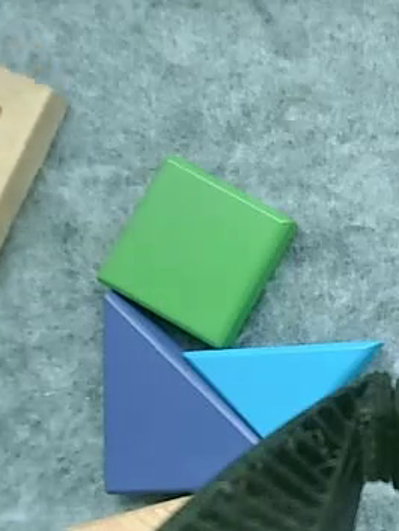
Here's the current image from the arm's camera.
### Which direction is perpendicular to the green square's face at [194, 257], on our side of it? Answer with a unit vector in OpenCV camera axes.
[-0.35, -0.13, -0.93]

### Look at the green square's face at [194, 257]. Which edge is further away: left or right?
Left.

